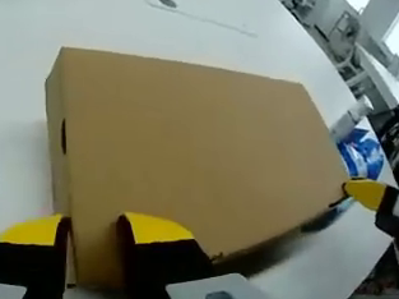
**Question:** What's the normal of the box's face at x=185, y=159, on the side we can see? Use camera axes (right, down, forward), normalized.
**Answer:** x=0.53, y=-0.43, z=-0.73

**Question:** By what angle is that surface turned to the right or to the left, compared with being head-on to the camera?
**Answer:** right by 33°

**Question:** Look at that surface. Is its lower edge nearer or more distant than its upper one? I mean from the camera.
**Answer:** nearer

